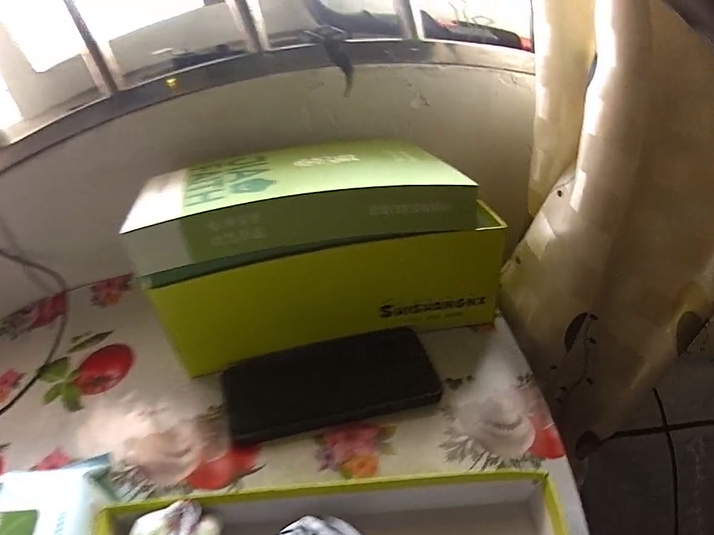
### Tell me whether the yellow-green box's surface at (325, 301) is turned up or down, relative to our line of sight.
down

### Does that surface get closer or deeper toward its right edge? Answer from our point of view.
deeper

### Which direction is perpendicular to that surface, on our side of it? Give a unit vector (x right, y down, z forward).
[0.25, 0.53, -0.81]

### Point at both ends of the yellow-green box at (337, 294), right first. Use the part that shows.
(516, 274) and (159, 335)

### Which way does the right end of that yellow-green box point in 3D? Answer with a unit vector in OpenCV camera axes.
[0.97, -0.18, 0.18]

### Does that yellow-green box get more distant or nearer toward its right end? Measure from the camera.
more distant

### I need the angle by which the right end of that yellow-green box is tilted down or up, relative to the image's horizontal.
up by 10 deg

